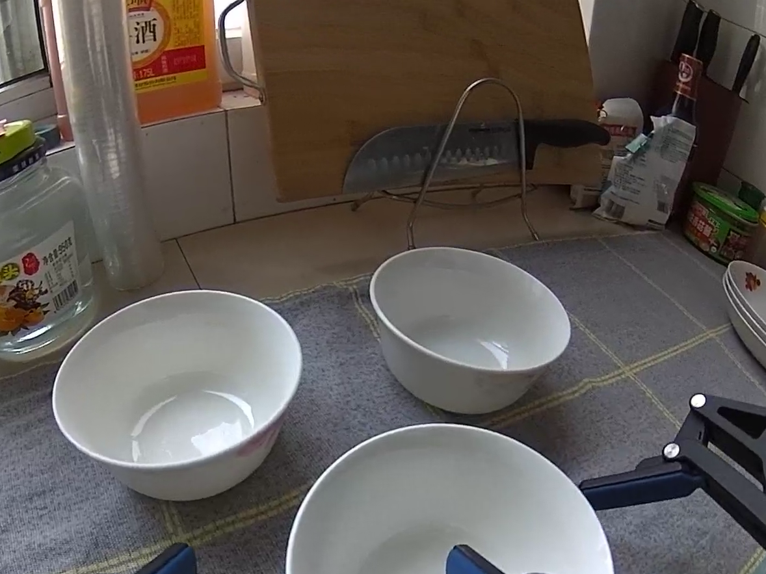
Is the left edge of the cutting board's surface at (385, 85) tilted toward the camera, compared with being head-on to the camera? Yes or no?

yes

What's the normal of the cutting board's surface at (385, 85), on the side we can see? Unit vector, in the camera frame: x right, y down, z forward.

[0.49, 0.15, -0.86]

